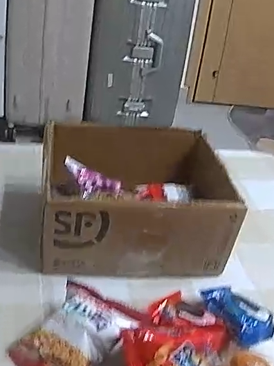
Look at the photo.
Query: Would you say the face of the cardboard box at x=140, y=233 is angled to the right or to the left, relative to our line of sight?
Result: Right.
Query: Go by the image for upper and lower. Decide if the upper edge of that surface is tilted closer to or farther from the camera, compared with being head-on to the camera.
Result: Closer.
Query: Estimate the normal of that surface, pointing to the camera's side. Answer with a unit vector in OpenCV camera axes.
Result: [0.13, 0.56, -0.82]
